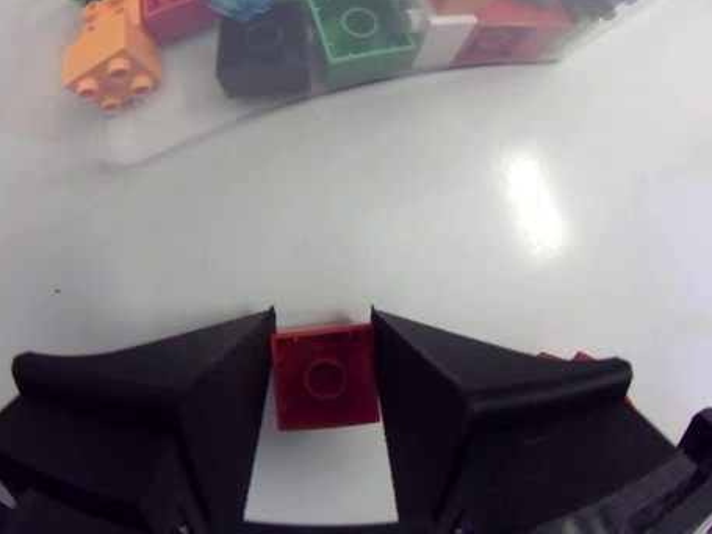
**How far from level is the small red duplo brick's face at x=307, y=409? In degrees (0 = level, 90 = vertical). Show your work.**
Normal (right, down, forward): [0.00, 0.05, -1.00]
Up: [0.10, 0.01, -1.00]
Result: 6°

